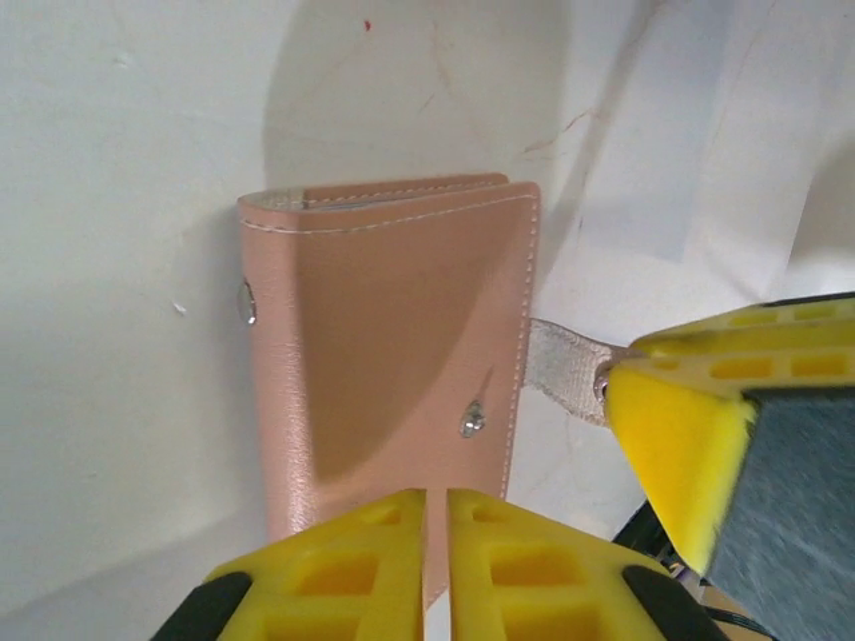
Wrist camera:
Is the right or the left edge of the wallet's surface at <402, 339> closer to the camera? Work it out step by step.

Normal (right, down, forward): (0.75, 0.26, -0.61)
Result: Left.

